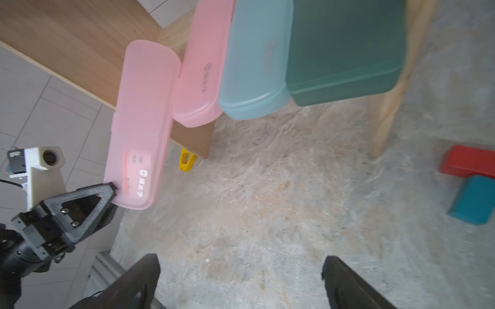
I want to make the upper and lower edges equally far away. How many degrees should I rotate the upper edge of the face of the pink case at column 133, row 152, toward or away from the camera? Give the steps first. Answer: Normal (right, down, forward): x=-0.02, y=0.08, z=-1.00
Result: turn it away from the camera by 5°
